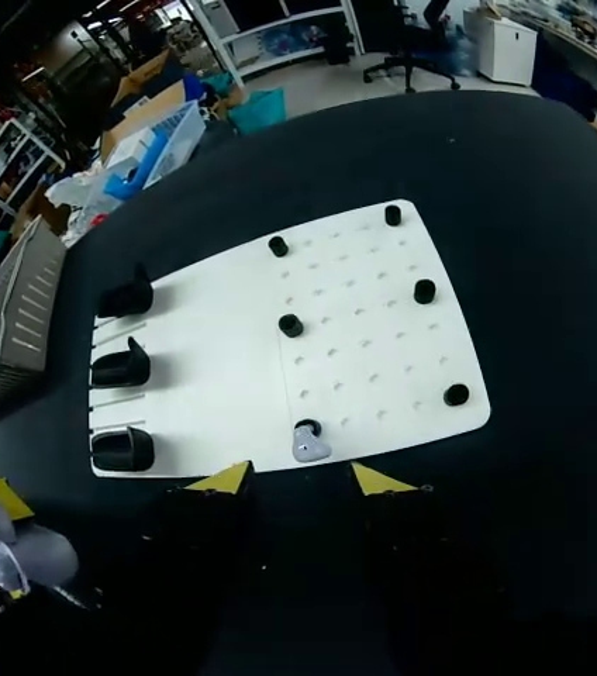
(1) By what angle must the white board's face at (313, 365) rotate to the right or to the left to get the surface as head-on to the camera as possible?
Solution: turn it right by 14 degrees
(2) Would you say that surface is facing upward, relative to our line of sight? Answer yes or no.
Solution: yes
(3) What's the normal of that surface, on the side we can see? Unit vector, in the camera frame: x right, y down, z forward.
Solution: (-0.28, -0.30, -0.91)
